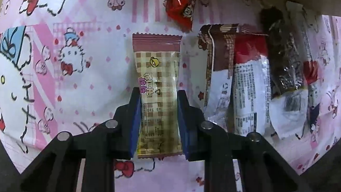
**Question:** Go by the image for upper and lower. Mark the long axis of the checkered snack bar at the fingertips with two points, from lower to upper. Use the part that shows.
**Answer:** x=157, y=157 and x=157, y=33

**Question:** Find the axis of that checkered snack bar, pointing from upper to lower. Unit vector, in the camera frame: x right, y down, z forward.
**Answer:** x=0.00, y=0.99, z=0.14

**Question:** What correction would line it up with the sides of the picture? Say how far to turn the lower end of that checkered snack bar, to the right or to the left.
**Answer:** 0 deg

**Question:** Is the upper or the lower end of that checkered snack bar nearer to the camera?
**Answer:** upper

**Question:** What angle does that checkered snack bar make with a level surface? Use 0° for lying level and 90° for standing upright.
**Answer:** 1 deg

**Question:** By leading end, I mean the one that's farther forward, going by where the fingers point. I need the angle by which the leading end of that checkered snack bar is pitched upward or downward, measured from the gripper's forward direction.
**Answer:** 68 deg up

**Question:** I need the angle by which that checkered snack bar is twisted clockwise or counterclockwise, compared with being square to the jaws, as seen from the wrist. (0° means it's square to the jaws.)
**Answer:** 1 deg CCW

